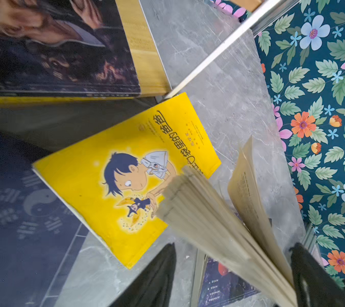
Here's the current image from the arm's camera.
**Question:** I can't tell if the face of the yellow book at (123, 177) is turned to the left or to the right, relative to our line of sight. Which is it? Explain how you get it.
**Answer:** Normal (right, down, forward): x=0.60, y=-0.10, z=-0.79
Result: right

